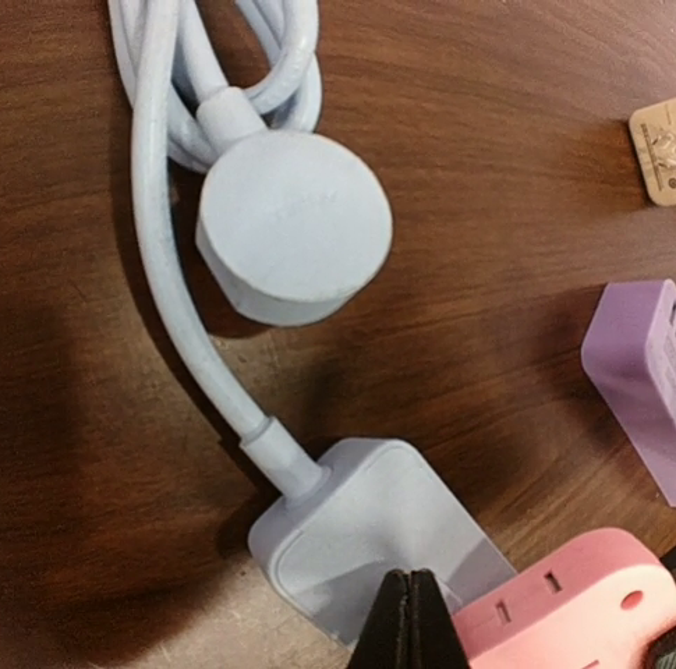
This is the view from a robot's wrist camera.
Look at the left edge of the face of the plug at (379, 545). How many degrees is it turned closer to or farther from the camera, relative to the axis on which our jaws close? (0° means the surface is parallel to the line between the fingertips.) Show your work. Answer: Normal (right, down, forward): x=0.40, y=-0.07, z=-0.91
Line between the fingertips: x=0.99, y=0.00, z=-0.15
Result: closer by 32 degrees
